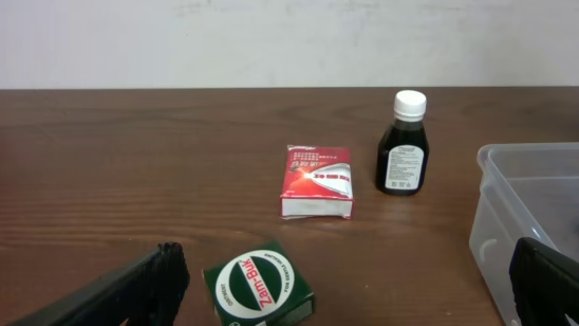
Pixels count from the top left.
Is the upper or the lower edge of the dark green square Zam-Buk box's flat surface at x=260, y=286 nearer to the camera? the lower edge
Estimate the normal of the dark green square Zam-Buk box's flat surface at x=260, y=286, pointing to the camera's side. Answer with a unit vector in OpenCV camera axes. x=-0.03, y=-0.80, z=-0.60
